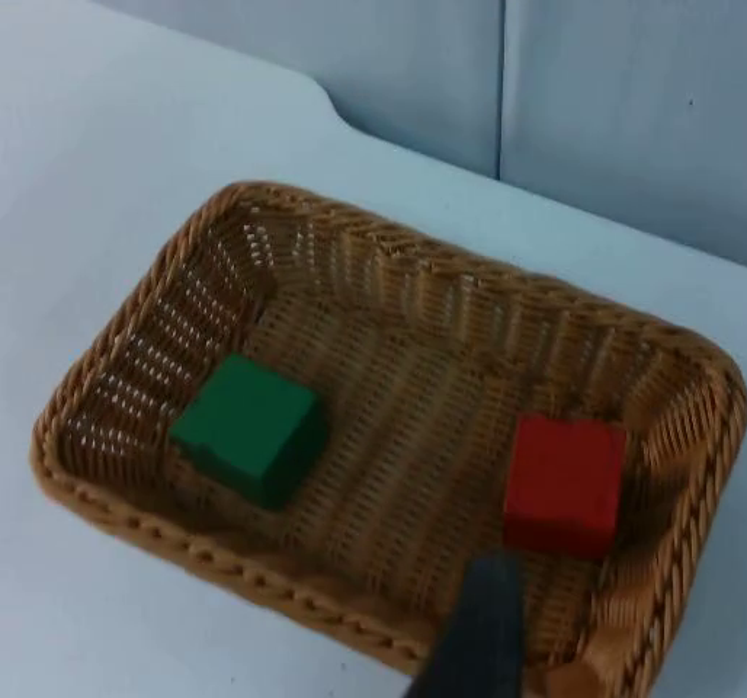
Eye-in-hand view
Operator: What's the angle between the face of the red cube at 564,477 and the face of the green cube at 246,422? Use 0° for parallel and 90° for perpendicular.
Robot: 3 degrees
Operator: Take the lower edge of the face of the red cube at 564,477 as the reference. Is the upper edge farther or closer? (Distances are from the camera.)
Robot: farther
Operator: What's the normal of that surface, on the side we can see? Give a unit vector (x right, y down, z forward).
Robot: x=-0.12, y=-0.47, z=-0.87
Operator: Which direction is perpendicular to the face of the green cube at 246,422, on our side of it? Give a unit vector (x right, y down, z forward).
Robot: x=-0.09, y=-0.50, z=-0.86
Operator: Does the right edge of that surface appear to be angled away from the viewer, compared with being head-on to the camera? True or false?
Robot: false
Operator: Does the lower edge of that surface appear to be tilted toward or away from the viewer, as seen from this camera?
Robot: toward
